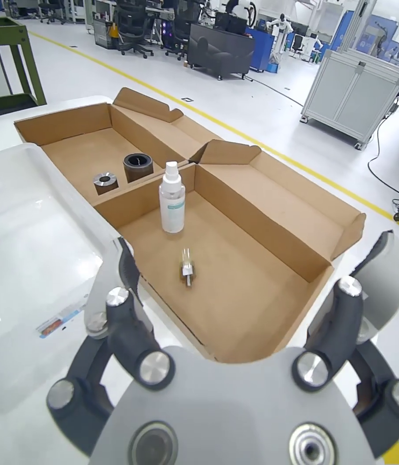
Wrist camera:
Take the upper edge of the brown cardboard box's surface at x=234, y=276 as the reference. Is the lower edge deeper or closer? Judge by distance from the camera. Closer
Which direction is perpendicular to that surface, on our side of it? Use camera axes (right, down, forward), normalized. [0.04, -0.61, -0.79]
